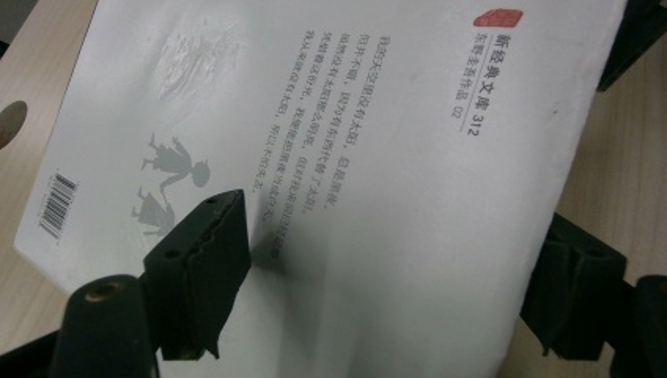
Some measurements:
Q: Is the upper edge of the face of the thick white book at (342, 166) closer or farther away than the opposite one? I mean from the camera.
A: Farther away.
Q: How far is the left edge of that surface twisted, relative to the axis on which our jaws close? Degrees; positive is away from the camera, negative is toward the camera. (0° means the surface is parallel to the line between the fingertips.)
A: 27
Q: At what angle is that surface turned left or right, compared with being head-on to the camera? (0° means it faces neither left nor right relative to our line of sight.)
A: Left by 26°.
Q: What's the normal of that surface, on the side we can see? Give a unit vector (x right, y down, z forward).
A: [-0.46, -0.13, -0.88]
